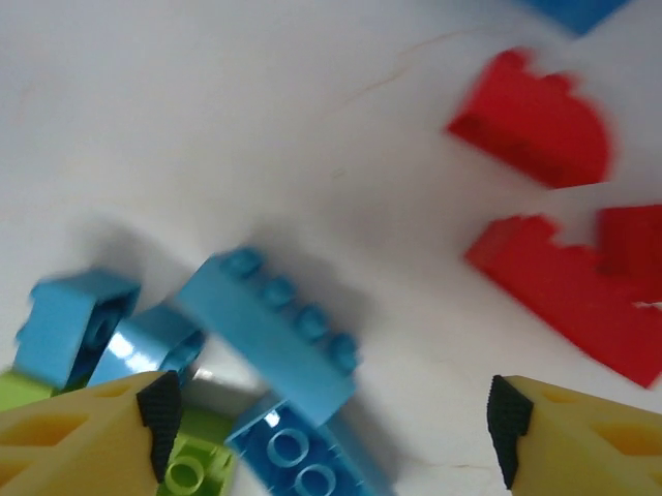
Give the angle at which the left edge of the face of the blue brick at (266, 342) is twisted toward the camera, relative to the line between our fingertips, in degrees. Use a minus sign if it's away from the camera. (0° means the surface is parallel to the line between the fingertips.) -3
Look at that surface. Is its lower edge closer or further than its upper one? further
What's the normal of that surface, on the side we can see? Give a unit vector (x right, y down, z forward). x=-0.05, y=0.09, z=-0.99
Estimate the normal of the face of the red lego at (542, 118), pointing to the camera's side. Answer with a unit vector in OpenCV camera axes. x=-0.05, y=0.07, z=-1.00
